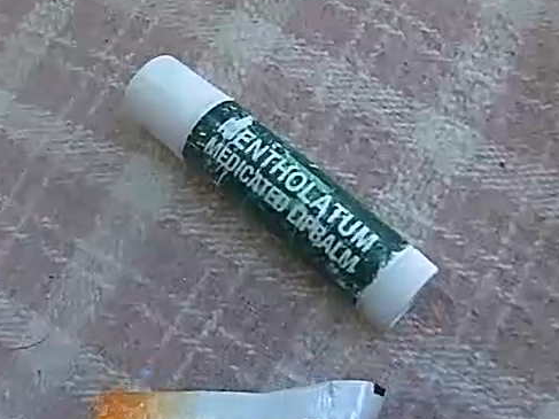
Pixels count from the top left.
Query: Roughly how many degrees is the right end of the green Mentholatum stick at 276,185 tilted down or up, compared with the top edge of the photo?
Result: down by 39 degrees
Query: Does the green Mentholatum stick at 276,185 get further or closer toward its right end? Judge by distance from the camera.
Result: closer
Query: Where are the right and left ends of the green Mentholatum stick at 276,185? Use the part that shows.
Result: 414,300 and 135,75
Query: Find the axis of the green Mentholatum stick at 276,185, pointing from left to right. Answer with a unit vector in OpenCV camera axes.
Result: (0.73, 0.61, -0.32)
